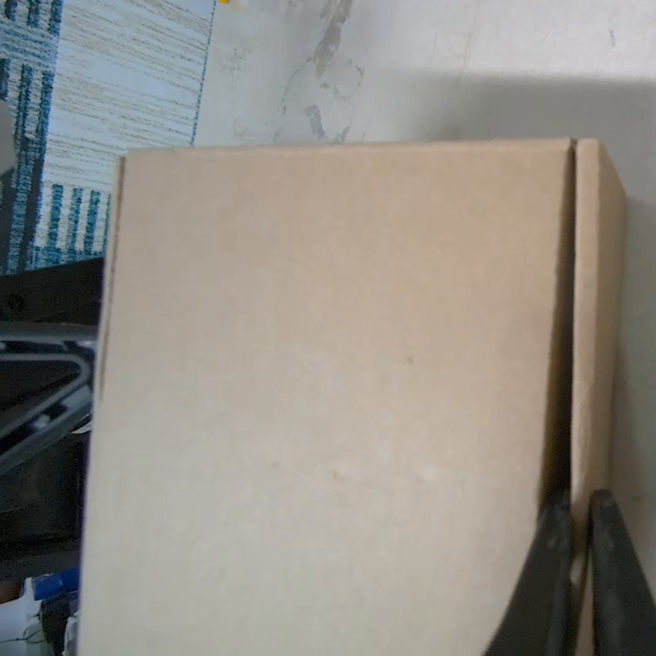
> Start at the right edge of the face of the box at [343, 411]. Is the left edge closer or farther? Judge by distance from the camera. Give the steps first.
Normal (right, down, forward): x=-0.71, y=0.01, z=-0.70
Result: farther
